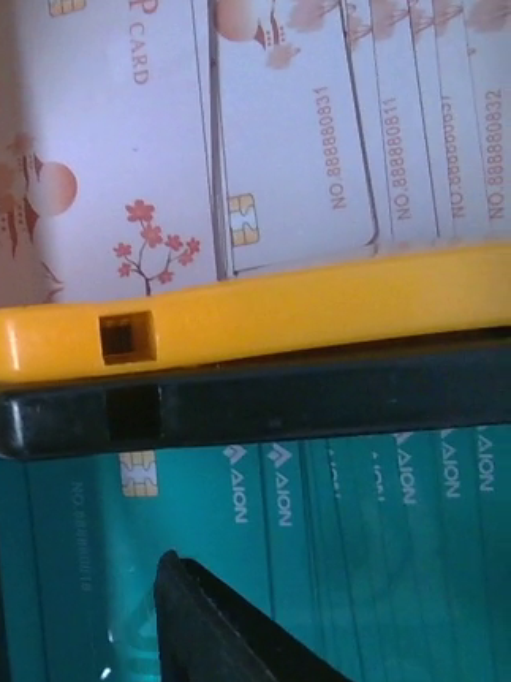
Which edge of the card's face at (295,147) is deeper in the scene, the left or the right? the right edge
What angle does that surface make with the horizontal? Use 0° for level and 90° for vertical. 5°
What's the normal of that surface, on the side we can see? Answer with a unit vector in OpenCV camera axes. x=0.22, y=-0.01, z=-0.97
